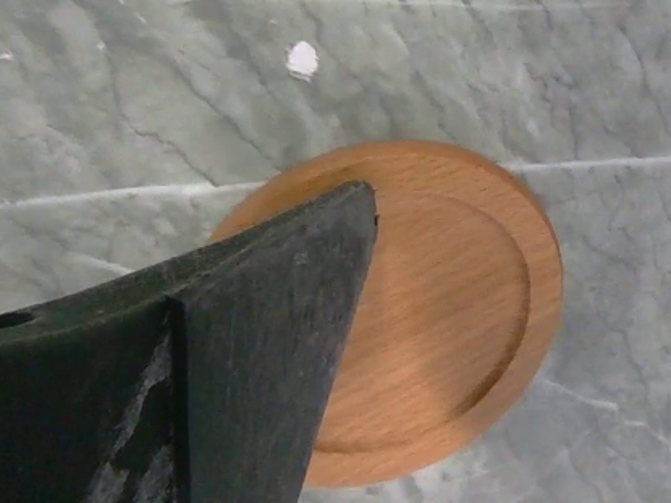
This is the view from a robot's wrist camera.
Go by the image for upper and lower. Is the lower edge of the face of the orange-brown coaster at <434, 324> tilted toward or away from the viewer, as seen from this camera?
Away from the viewer.
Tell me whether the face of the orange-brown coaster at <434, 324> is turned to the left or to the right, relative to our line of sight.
To the right.
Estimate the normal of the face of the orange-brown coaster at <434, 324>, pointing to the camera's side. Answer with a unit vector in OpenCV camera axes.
x=0.16, y=0.42, z=-0.89
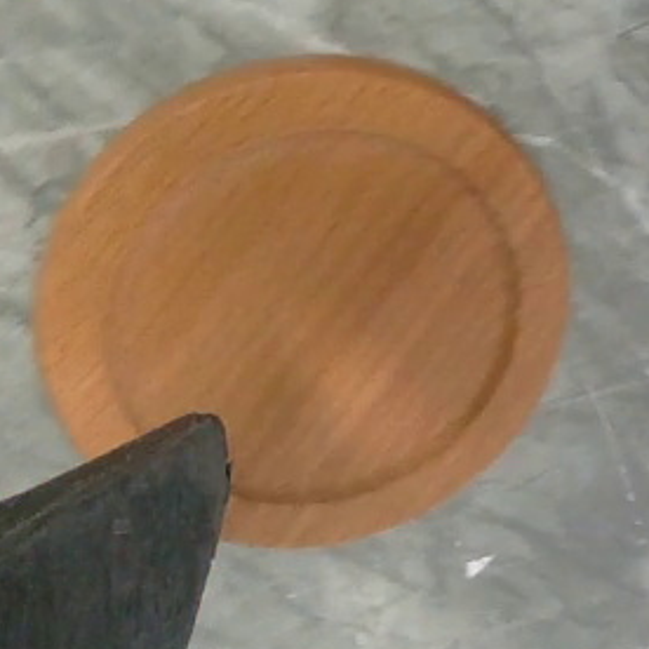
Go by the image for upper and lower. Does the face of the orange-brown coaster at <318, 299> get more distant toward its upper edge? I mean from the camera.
Nope.
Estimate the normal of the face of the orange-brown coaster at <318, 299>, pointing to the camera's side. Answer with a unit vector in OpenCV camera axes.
x=0.19, y=0.43, z=-0.88
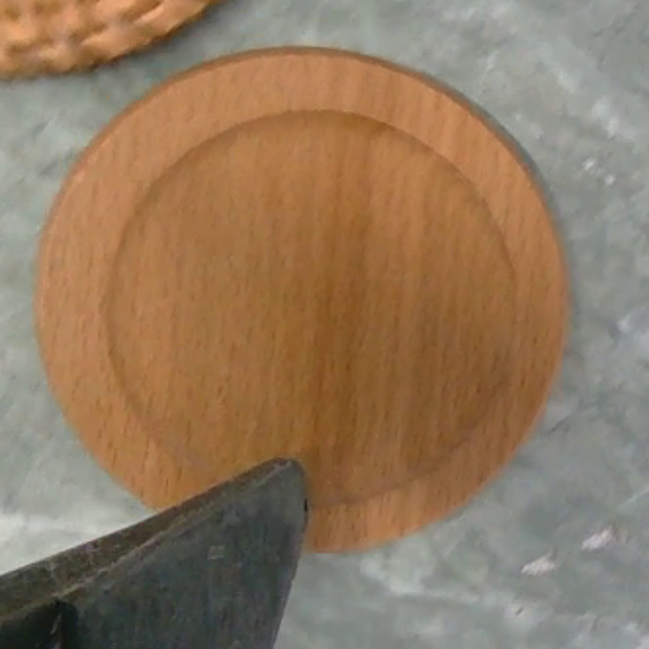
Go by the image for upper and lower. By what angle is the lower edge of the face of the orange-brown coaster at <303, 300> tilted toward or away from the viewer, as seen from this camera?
Away from the viewer by 9 degrees.
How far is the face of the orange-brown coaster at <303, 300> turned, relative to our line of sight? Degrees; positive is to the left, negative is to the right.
-3
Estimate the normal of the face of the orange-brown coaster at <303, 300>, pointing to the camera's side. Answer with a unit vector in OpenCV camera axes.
x=0.07, y=0.19, z=-0.98
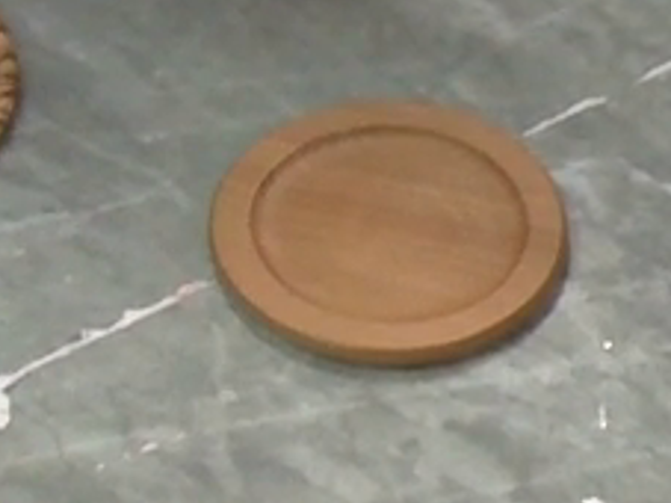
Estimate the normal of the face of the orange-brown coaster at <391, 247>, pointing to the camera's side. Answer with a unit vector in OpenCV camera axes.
x=-0.16, y=-0.59, z=-0.79
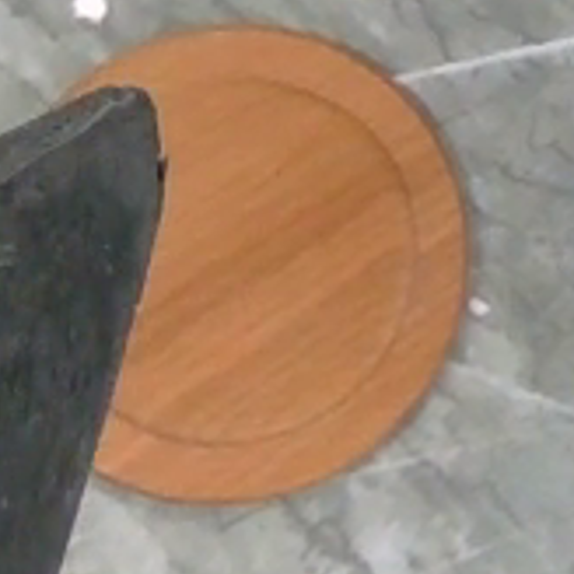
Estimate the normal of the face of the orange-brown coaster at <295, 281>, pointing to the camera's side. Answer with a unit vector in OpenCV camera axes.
x=0.09, y=0.09, z=-0.99
